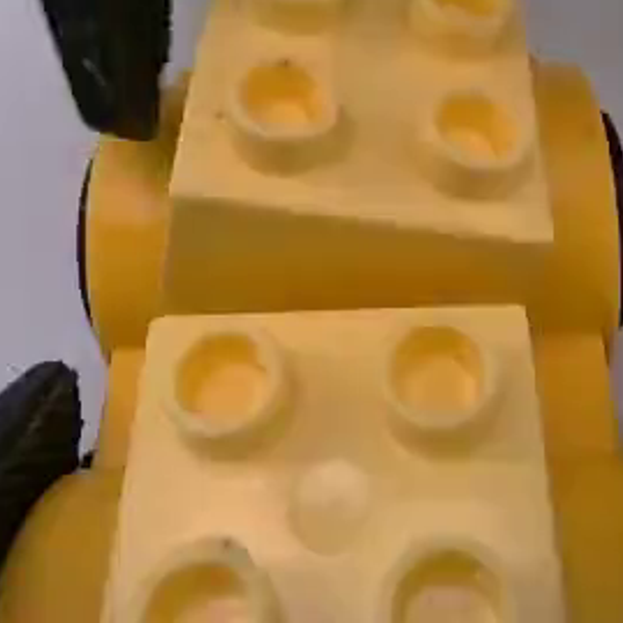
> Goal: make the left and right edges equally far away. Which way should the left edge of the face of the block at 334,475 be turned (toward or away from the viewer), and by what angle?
Turn it 5° toward the viewer
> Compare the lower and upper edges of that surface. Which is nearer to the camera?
Lower
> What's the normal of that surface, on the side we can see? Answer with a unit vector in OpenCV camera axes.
(-0.11, -0.42, -0.90)
